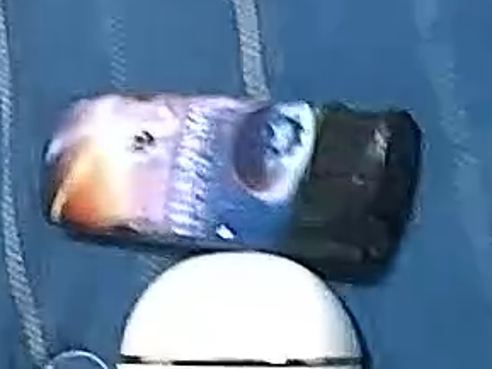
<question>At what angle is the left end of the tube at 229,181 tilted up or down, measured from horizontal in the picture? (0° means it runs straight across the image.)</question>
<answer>up by 3°</answer>
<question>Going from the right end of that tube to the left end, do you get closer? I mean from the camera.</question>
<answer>no</answer>
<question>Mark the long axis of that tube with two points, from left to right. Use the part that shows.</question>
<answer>43,172 and 417,192</answer>
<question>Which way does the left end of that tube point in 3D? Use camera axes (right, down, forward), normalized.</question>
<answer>[-0.80, -0.06, 0.59]</answer>
